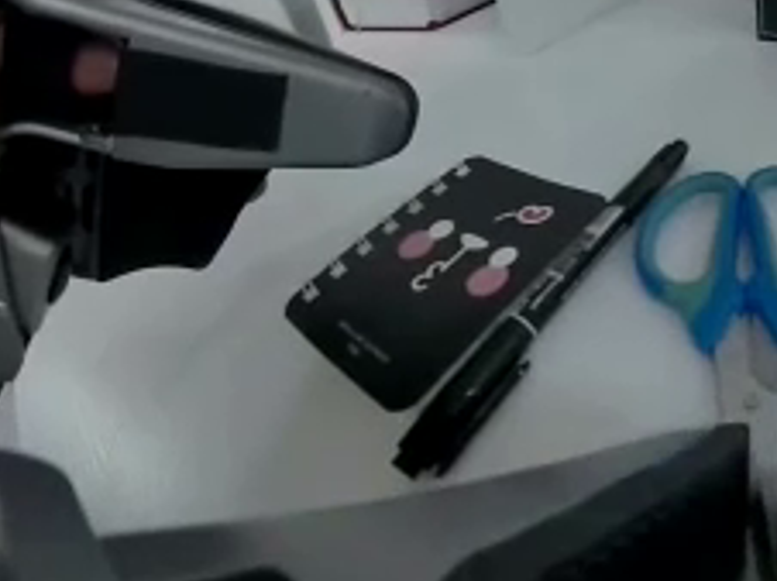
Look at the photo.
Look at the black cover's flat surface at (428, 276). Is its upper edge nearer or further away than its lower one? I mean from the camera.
further away
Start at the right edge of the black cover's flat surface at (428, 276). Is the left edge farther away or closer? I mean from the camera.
farther away
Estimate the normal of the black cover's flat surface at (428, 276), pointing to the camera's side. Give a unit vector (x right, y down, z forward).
[-0.45, -0.66, -0.60]
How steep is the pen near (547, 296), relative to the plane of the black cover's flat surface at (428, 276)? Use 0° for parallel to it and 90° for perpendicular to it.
0°
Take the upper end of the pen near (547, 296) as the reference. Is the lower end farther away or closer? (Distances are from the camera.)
closer
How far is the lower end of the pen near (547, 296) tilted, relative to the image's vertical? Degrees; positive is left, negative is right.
40
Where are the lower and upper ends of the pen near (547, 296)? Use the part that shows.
(406, 473) and (682, 139)
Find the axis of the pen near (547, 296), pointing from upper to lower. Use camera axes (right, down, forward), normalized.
[-0.70, 0.68, -0.23]
